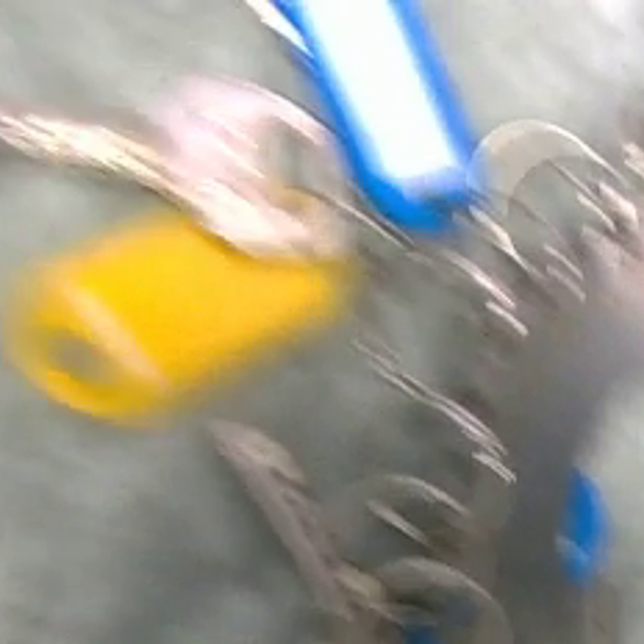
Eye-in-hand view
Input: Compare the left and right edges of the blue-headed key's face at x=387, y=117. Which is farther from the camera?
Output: The right edge
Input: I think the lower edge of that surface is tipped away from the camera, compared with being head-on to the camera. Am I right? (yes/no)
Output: No
